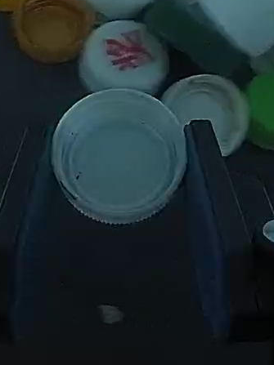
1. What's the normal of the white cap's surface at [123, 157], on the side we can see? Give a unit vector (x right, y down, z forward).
(0.01, -0.12, -0.99)
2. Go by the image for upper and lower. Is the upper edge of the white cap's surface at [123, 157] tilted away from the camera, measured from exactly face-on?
yes
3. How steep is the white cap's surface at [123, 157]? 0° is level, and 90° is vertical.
15 degrees
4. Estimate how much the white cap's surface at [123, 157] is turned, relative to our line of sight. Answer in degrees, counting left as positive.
1
